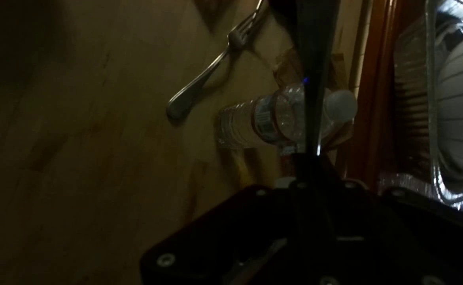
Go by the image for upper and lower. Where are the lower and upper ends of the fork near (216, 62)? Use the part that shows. (168, 118) and (266, 3)
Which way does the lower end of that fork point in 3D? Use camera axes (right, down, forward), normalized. [-0.54, 0.76, -0.36]
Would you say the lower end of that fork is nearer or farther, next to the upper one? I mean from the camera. Nearer
